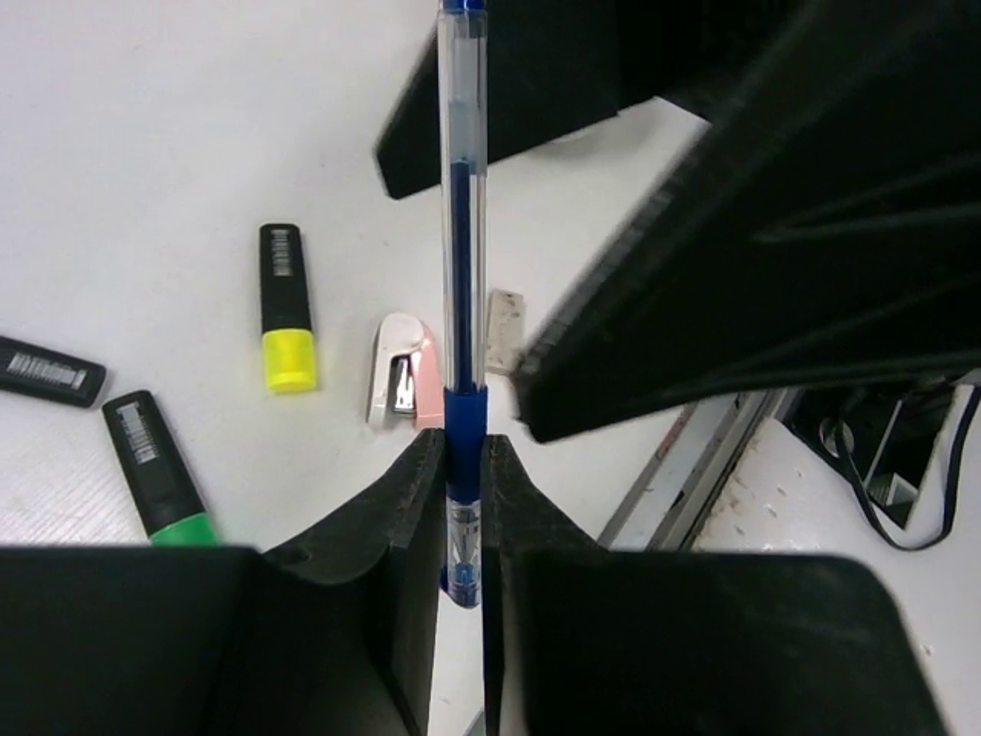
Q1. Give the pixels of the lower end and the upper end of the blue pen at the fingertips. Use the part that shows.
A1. [463, 606] and [465, 0]

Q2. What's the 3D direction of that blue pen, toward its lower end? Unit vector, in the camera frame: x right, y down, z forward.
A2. x=-0.02, y=0.93, z=0.37

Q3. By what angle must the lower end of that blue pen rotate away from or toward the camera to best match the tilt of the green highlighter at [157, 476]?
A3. Turn it toward the camera by 37 degrees

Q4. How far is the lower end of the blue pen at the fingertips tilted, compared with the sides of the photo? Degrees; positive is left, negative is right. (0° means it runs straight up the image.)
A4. 0

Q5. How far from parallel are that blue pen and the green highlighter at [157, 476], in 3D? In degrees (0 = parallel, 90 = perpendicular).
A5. 48 degrees

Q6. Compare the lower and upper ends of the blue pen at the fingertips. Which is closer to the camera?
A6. The upper end

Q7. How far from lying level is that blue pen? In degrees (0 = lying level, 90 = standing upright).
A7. 42 degrees

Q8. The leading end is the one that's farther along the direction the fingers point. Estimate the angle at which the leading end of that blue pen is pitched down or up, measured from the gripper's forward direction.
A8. Up by 62 degrees

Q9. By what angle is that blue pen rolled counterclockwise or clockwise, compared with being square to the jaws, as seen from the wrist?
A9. Clockwise by 1 degree

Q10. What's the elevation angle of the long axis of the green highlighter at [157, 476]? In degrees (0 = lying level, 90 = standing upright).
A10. 4 degrees

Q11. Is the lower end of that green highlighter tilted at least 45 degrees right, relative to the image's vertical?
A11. No

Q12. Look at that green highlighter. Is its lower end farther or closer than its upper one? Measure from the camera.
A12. Closer

